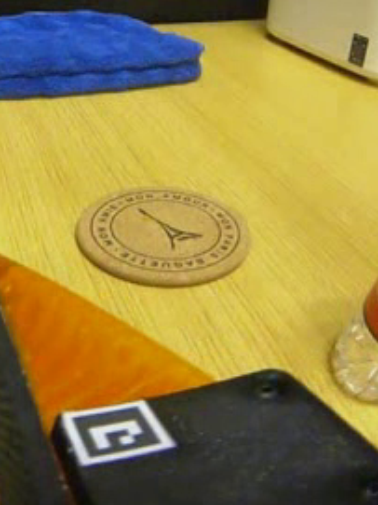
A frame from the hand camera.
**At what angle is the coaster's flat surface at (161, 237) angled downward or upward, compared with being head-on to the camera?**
52° up

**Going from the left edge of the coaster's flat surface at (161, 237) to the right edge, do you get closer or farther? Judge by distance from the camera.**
farther

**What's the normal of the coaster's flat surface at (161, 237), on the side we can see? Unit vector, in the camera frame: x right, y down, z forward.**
[0.16, -0.77, -0.62]

